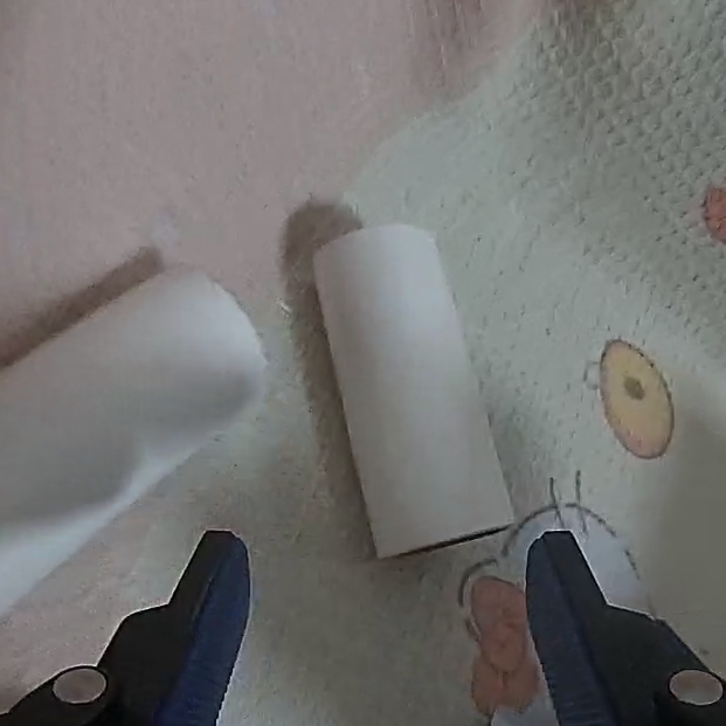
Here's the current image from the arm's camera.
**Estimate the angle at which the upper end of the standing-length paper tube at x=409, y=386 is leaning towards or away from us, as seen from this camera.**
15 deg away

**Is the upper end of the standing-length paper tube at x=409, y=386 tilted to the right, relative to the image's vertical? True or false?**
false

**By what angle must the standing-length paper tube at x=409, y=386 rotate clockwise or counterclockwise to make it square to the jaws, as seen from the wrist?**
turn it 15 deg CW

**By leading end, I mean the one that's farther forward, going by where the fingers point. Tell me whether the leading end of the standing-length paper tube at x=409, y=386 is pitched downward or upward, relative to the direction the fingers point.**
up

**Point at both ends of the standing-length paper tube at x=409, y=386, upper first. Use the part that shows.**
x=370, y=225 and x=448, y=547

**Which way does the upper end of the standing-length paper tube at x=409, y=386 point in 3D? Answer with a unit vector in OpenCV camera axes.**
x=-0.21, y=-0.93, z=0.29

